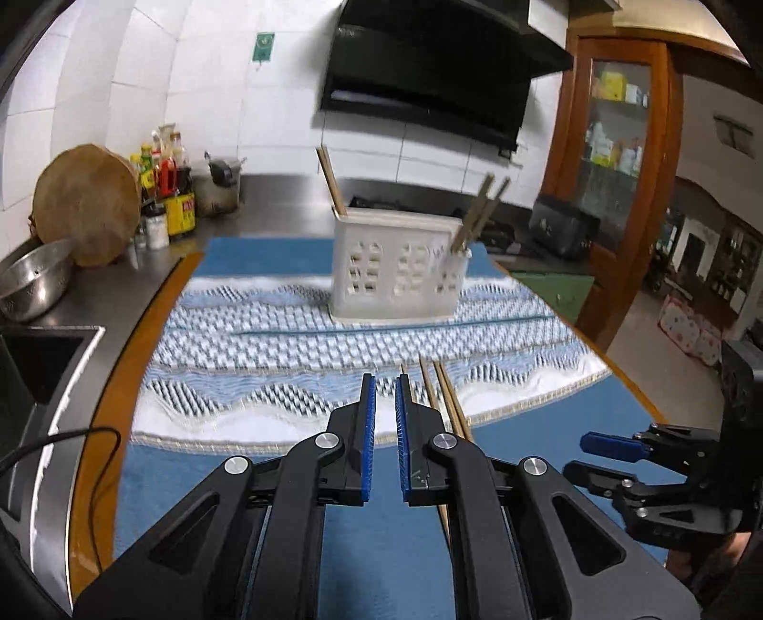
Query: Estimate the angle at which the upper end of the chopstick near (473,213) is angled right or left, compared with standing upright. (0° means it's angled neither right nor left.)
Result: Right by 10°.
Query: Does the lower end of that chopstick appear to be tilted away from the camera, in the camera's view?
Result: Yes.
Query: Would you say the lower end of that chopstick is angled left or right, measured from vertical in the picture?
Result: Left.
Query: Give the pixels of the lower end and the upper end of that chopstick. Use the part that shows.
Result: (453,253) and (492,174)
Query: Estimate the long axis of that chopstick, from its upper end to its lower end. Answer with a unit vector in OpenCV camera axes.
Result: (-0.18, 0.54, 0.82)
